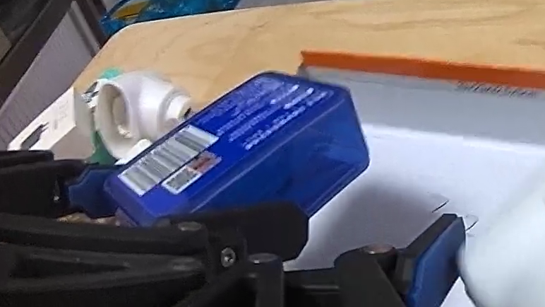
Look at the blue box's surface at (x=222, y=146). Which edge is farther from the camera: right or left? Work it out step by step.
Normal (right, down, forward): (-0.35, -0.80, -0.48)
Result: Left
